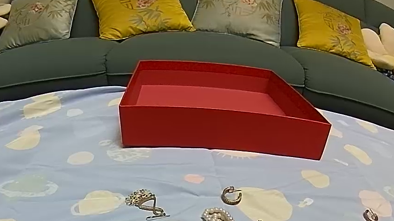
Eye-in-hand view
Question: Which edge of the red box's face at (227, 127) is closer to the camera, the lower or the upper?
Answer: Upper.

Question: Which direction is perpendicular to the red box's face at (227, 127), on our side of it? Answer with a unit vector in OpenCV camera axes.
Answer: (0.07, 0.39, -0.92)

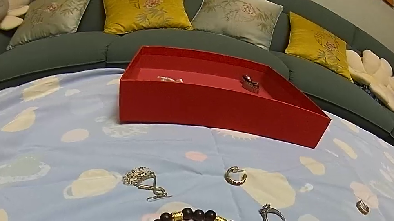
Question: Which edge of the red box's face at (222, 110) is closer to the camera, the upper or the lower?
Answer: Upper.

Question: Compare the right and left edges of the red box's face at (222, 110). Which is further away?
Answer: Right.

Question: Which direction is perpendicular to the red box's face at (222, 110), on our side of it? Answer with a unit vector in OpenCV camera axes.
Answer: (0.09, 0.45, -0.89)

